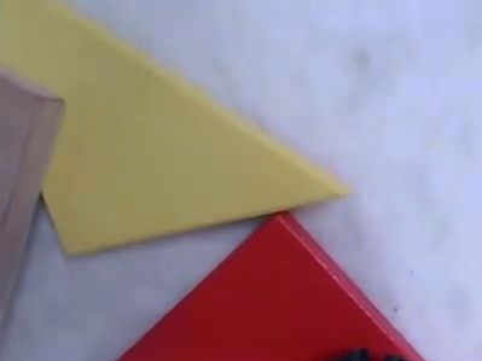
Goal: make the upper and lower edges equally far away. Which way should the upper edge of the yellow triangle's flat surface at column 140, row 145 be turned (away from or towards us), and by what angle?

turn it 1° away from us

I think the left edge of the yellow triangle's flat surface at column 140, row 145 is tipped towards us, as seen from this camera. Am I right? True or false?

false

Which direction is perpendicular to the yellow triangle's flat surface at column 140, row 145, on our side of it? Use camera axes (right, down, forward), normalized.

x=-0.33, y=0.06, z=-0.94

